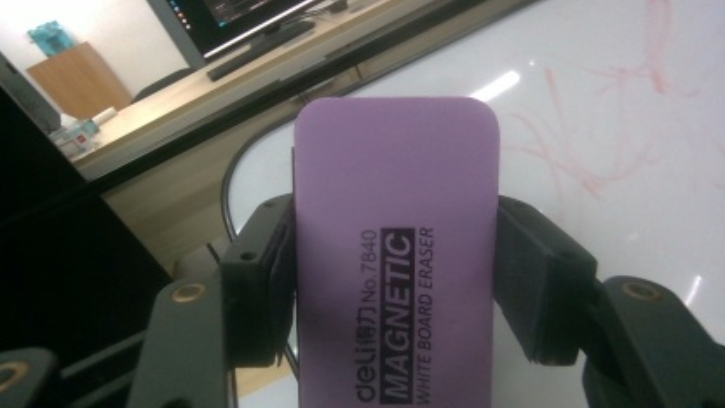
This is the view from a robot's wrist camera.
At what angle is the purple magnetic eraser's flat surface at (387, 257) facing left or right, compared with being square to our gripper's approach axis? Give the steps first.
Normal (right, down, forward): x=-0.02, y=0.01, z=-1.00
Fingers: x=-0.02, y=-0.31, z=0.95
Result: 2° left
